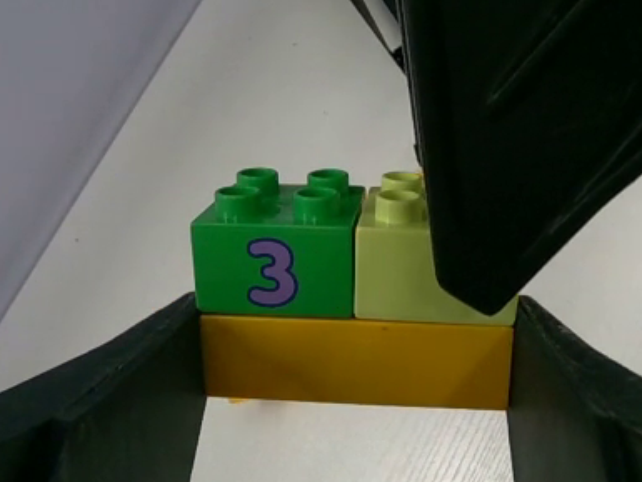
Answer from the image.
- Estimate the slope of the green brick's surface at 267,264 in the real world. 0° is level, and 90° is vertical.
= 46 deg
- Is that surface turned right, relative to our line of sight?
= no
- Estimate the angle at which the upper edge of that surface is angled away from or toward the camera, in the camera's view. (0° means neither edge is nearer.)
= toward by 21 deg
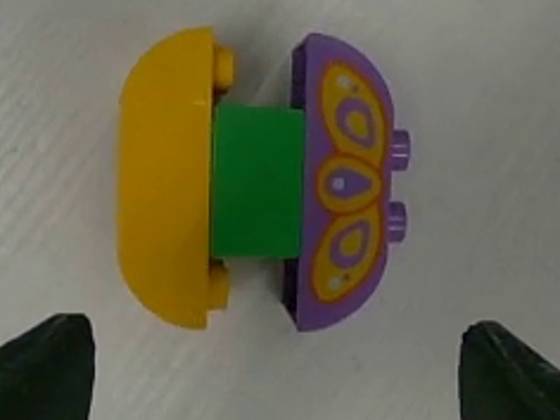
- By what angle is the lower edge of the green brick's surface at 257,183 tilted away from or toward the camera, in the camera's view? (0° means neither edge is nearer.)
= away by 3 deg
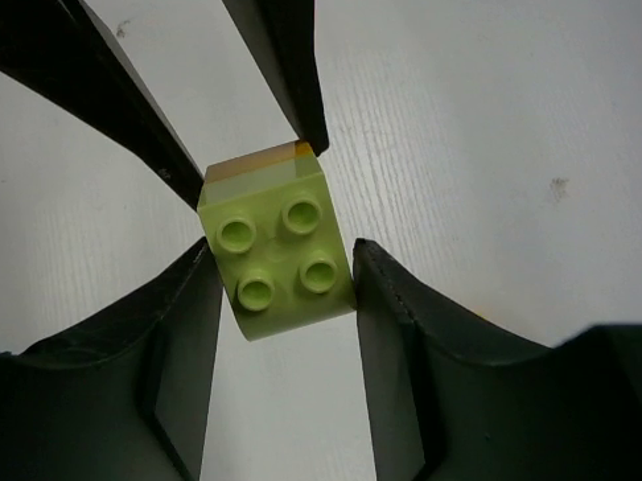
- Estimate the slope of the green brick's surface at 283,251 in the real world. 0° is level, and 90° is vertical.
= 32 deg
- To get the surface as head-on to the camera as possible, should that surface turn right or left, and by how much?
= turn it left by 4 deg
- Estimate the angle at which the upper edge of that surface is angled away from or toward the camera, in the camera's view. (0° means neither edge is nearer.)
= toward by 21 deg
